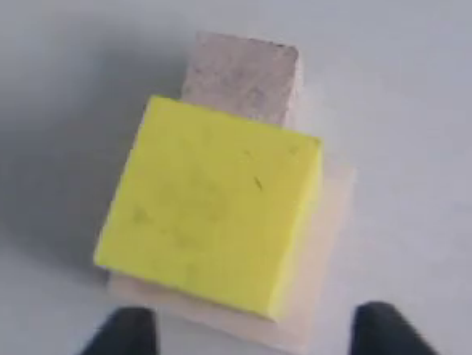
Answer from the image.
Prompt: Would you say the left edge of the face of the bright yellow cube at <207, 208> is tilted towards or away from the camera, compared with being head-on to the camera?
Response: Away from the camera.

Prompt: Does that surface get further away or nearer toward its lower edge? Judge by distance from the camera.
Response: Nearer.

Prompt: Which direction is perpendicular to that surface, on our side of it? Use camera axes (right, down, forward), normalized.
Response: (-0.11, -0.20, -0.97)

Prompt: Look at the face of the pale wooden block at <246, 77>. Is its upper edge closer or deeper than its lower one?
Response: Deeper.

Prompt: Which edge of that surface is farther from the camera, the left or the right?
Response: The left edge.

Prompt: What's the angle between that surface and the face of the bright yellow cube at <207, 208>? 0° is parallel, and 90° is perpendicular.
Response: 6 degrees.

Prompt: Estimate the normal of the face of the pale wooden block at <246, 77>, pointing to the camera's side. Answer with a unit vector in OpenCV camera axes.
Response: (-0.21, -0.16, -0.97)

